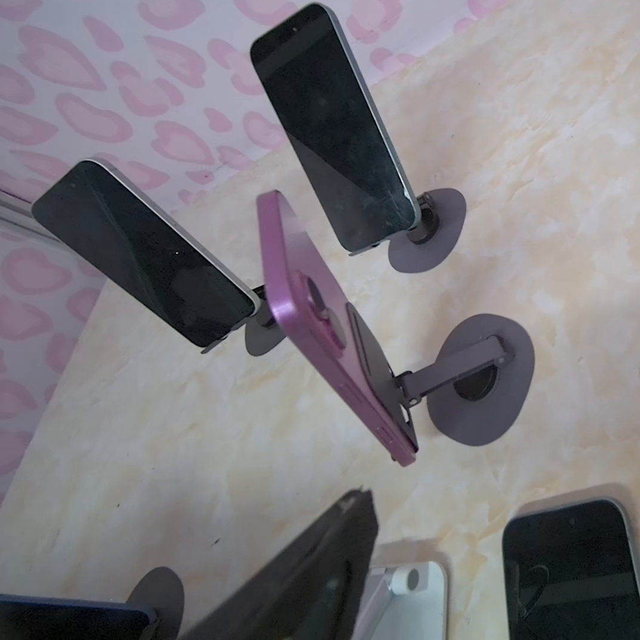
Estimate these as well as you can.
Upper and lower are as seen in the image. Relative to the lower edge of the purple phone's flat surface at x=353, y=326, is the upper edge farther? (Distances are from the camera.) yes
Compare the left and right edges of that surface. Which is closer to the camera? left
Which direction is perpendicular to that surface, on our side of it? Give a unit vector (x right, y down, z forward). (0.90, -0.37, -0.25)
